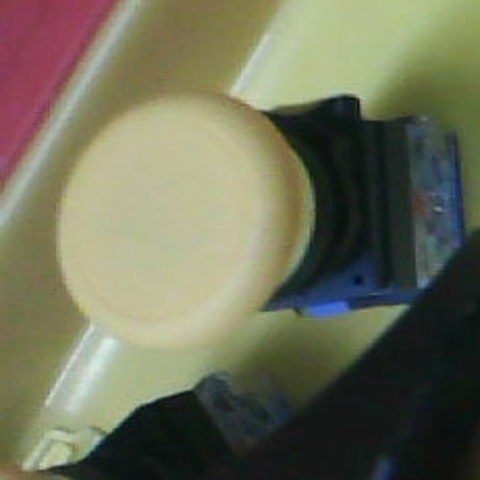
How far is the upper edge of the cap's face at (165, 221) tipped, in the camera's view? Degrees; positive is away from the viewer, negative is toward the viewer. 4
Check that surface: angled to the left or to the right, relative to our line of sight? to the left
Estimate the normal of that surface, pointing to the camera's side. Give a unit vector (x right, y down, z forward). (-0.53, -0.04, -0.85)
